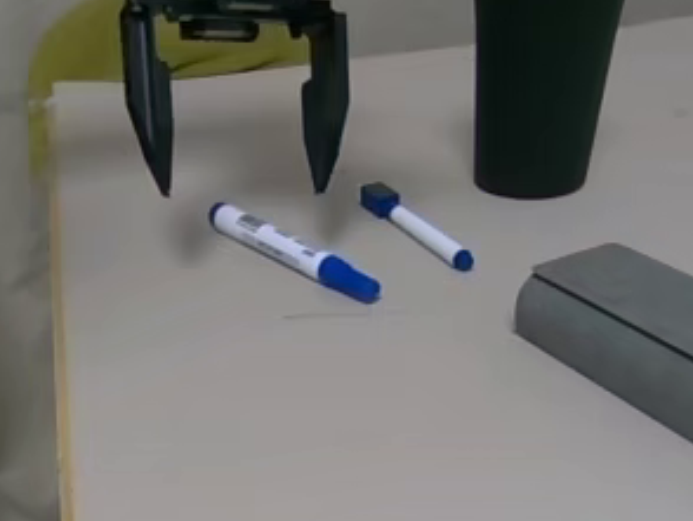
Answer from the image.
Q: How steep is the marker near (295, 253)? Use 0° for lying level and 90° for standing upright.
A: 0 deg
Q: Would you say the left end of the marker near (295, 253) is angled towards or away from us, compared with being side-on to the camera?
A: away
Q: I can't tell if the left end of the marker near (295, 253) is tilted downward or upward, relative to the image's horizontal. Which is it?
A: up
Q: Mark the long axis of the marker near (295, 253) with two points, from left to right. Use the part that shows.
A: (211, 210) and (379, 296)
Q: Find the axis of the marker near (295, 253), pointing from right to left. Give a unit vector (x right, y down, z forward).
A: [-0.63, -0.31, 0.71]
